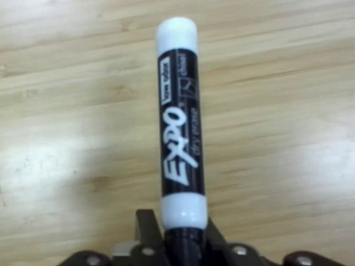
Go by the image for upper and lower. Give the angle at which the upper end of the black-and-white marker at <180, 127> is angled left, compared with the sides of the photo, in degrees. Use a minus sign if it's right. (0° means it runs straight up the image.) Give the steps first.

Ends: upper <176, 17>; lower <185, 229>
Result: 2

